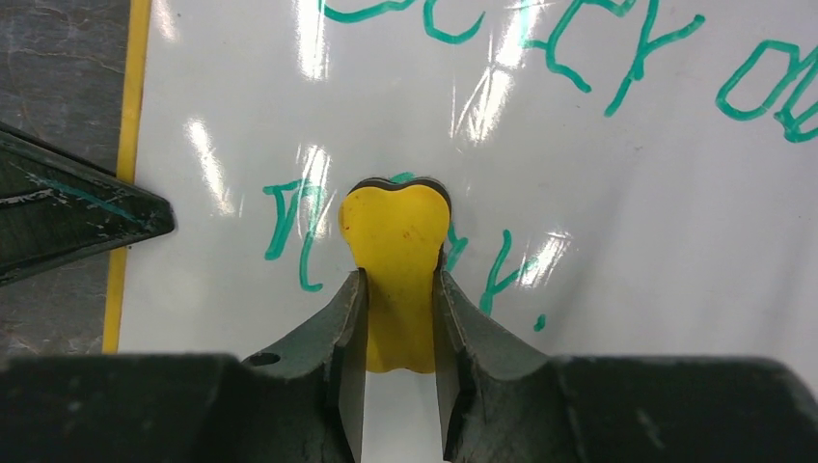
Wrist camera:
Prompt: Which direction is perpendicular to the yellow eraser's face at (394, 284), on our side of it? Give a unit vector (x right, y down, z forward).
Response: (-0.03, 0.29, -0.96)

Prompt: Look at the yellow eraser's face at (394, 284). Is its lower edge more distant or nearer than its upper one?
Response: more distant

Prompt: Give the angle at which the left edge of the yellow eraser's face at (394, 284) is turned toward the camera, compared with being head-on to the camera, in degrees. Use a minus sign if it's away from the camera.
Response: -4

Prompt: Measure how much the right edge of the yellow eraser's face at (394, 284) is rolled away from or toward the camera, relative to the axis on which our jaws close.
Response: 2 degrees toward the camera

